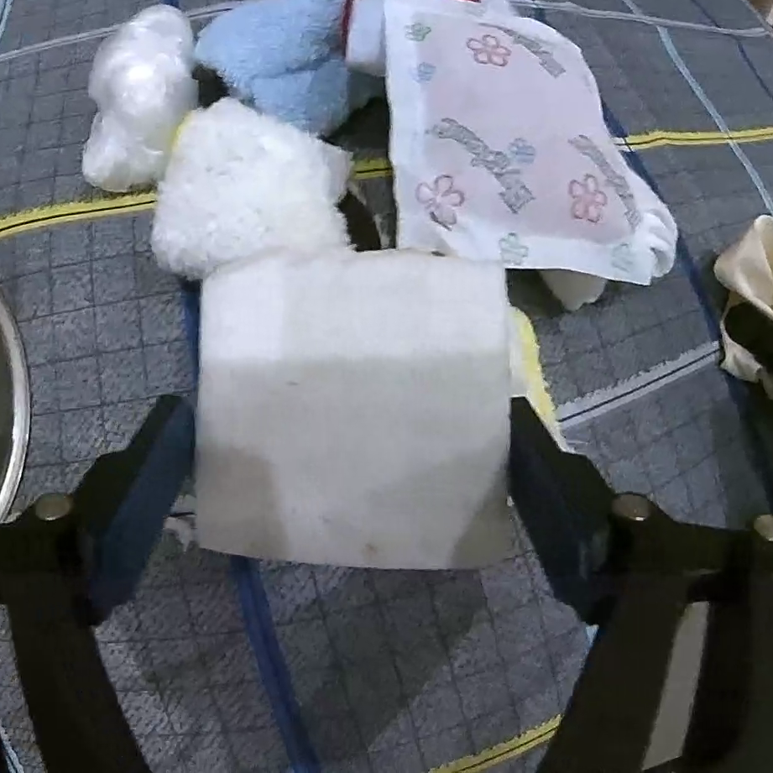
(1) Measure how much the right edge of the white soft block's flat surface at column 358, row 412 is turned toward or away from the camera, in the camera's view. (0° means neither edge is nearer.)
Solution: Toward by 4°.
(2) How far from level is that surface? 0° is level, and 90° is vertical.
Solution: 17°.
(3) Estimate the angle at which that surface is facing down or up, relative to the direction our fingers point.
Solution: Up by 31°.
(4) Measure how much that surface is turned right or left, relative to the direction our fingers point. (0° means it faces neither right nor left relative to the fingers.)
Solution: Left by 8°.
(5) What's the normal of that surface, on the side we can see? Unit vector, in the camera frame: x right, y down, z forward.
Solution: [-0.02, -0.02, -1.00]
